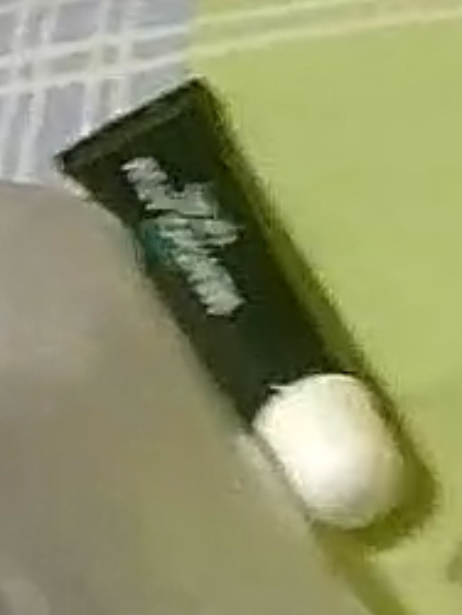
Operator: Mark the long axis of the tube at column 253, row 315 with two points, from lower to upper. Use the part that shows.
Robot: column 380, row 520 and column 129, row 109
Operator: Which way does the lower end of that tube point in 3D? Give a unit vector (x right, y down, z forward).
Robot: (0.37, 0.61, -0.70)
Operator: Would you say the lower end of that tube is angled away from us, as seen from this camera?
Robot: no
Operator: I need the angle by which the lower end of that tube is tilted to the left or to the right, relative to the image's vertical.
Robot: 31° right
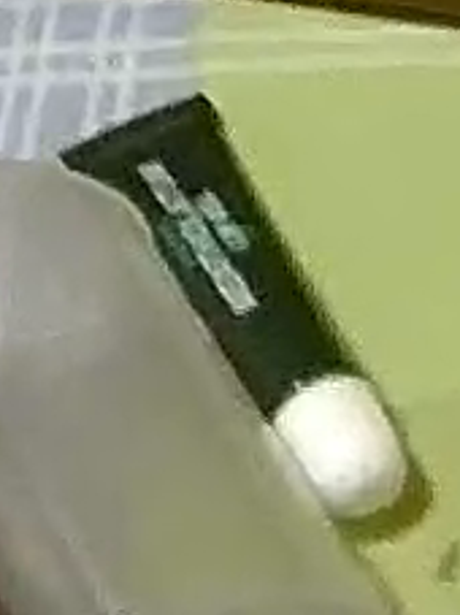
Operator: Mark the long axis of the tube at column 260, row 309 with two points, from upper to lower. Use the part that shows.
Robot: column 137, row 103 and column 383, row 514
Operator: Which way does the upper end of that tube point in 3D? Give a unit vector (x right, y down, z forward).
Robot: (-0.37, -0.64, 0.68)
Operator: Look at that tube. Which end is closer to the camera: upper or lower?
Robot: lower
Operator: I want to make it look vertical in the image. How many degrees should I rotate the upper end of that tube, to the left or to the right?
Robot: turn it 31° right
